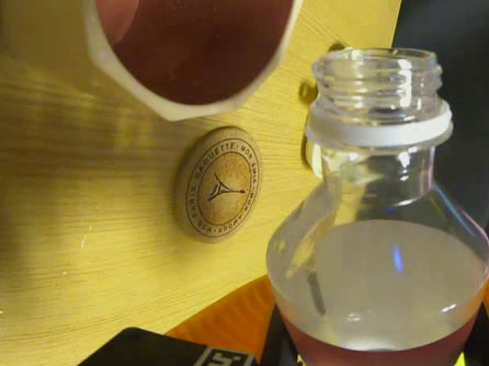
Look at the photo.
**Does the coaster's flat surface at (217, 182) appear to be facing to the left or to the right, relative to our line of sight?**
To the right.

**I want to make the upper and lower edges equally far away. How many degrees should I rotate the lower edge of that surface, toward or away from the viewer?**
Turn it toward the viewer by 12 degrees.

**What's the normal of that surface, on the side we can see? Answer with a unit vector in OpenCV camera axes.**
x=0.74, y=0.14, z=-0.66

